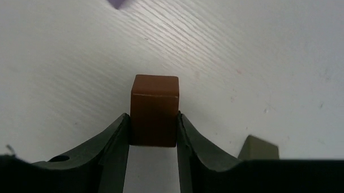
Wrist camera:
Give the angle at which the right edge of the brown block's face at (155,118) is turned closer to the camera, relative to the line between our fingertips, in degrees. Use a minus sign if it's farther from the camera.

0

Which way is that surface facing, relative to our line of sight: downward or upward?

down

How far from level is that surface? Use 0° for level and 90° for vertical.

8°

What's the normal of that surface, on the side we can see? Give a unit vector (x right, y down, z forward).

(0.04, 0.28, -0.96)

